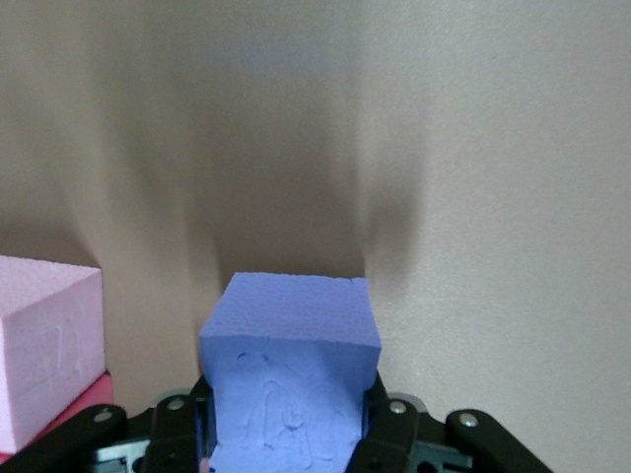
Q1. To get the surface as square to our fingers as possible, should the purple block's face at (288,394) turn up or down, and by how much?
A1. Turn it 9 deg up.

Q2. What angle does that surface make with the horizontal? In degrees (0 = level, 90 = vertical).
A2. 6 deg.

